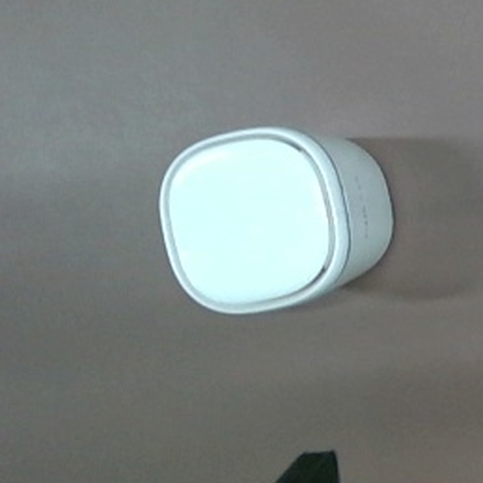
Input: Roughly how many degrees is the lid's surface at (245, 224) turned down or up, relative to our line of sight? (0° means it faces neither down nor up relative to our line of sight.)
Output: Down by 6 deg.
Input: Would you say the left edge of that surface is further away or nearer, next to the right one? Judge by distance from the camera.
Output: Further away.
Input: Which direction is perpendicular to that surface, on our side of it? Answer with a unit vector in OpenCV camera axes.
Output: (-0.48, 0.11, -0.87)
